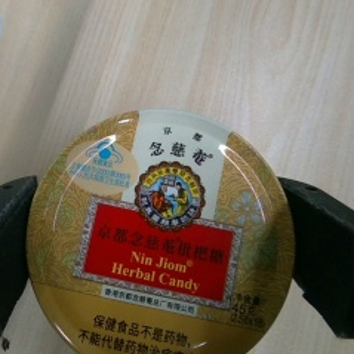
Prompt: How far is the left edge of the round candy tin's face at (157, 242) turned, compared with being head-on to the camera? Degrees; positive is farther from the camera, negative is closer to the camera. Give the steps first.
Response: Normal (right, down, forward): x=0.14, y=-0.09, z=-0.99
Result: -4

